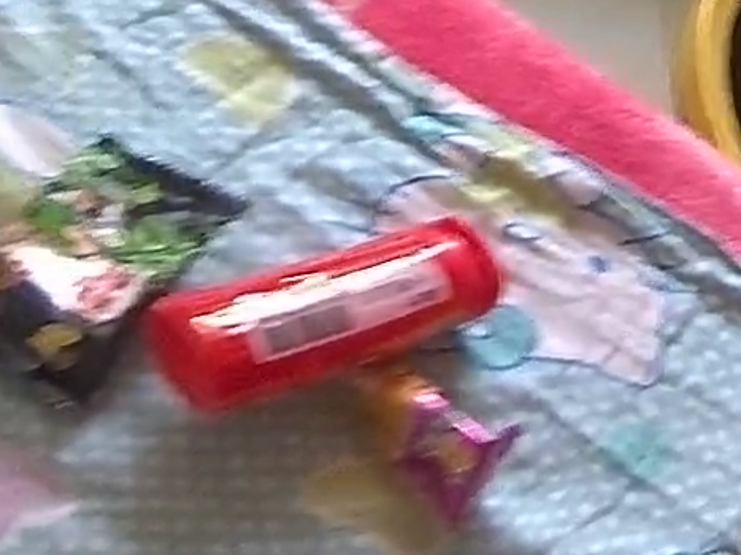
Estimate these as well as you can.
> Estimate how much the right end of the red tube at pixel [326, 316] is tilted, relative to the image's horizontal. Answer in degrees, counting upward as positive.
20
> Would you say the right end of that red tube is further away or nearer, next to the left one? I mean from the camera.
Further away.
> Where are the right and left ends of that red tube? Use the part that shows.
[490, 251] and [158, 371]
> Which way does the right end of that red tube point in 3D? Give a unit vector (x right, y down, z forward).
x=0.79, y=-0.31, z=0.54
